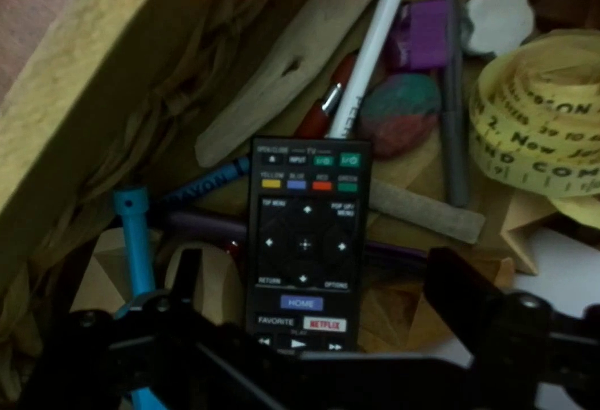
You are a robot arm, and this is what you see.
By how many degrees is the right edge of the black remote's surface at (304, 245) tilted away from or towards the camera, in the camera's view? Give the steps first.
Normal (right, down, forward): [0.06, 0.17, -0.98]
Result: 4 degrees away
